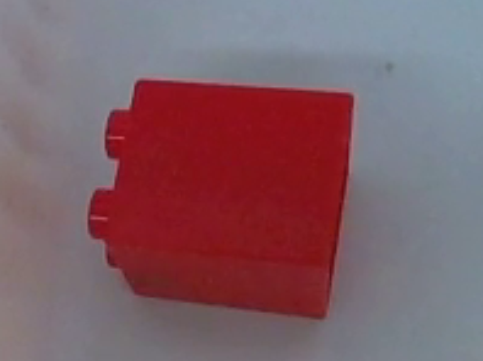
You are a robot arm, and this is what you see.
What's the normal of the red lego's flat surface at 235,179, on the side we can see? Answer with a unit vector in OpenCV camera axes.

(-0.05, -0.45, -0.89)

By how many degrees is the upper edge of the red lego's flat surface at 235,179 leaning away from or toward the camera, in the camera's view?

27 degrees away

